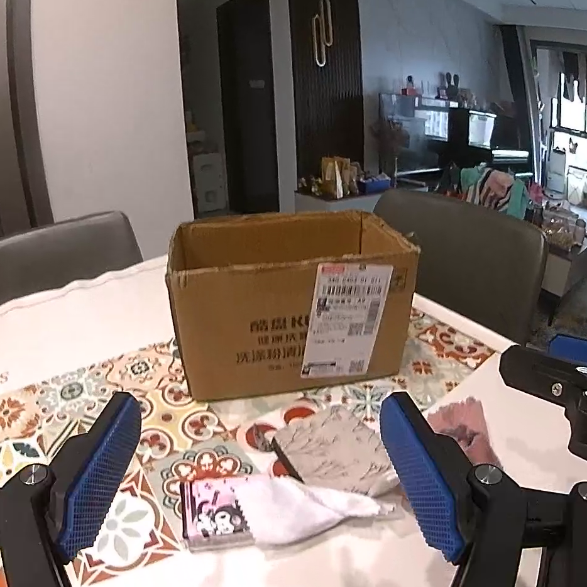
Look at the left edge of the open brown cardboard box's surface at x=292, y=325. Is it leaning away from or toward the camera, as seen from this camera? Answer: Toward the camera
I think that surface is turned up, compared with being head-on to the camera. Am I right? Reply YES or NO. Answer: NO
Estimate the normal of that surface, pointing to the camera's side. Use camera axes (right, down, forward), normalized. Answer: x=0.21, y=0.47, z=-0.86
